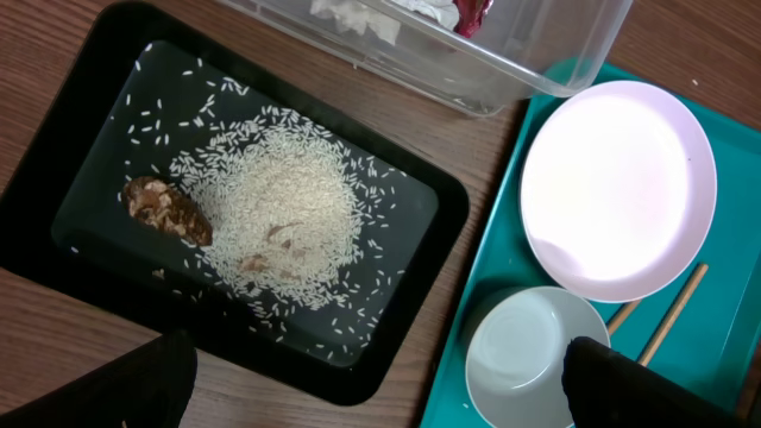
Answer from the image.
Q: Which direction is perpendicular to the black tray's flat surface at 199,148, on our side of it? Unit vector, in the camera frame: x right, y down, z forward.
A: (0.17, 0.09, -0.98)
